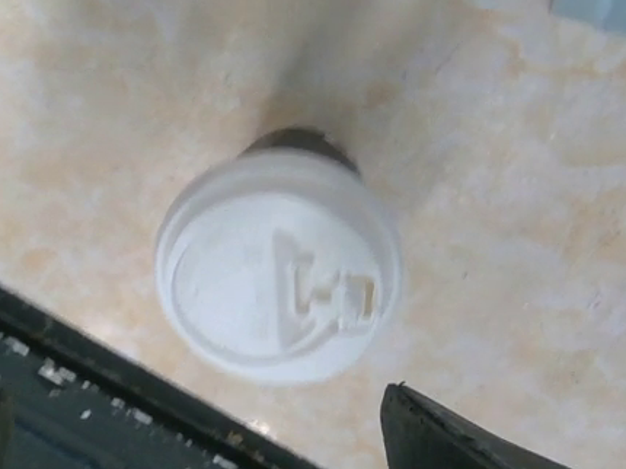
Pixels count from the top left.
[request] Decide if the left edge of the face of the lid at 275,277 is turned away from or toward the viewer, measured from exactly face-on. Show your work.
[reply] Normal (right, down, forward): [-0.10, 0.37, -0.92]
Result: Away.
